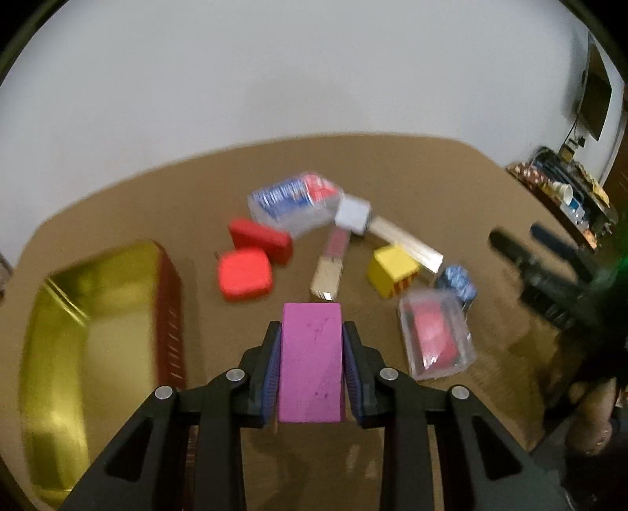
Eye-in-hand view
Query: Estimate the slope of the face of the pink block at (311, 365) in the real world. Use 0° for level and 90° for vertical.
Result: 5 deg
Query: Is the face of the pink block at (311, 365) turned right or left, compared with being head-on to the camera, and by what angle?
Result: Left by 3 deg
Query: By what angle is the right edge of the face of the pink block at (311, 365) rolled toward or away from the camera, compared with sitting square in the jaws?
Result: Toward by 4 deg
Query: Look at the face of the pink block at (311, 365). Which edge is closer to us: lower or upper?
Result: Lower
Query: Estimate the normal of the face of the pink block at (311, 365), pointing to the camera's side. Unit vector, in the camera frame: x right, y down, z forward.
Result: [-0.04, -0.62, -0.78]
